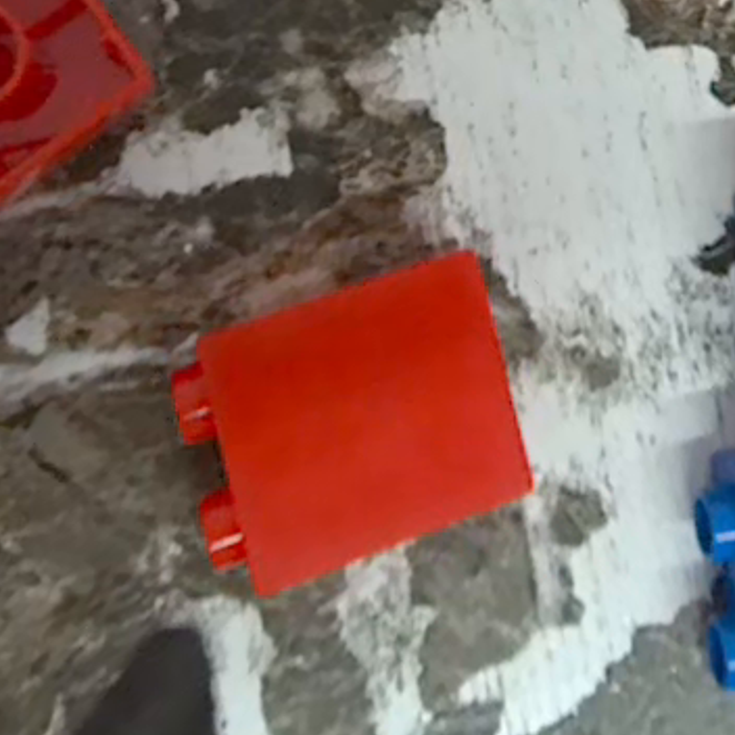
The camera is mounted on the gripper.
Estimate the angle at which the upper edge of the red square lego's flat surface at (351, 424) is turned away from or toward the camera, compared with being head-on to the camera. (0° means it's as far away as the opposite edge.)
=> 7° toward the camera
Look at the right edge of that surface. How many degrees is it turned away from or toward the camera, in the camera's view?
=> 4° away from the camera
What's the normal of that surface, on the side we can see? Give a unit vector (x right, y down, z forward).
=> x=0.07, y=0.09, z=-0.99
